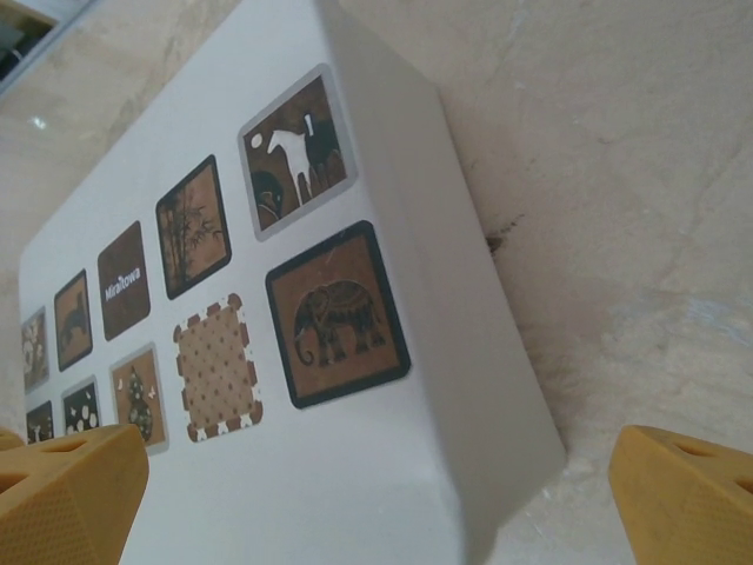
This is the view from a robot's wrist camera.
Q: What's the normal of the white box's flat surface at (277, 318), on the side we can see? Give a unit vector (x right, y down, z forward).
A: [-0.58, -0.05, -0.81]
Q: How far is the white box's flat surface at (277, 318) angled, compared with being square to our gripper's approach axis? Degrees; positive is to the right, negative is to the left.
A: -39
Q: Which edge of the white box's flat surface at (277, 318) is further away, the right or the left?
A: the left edge
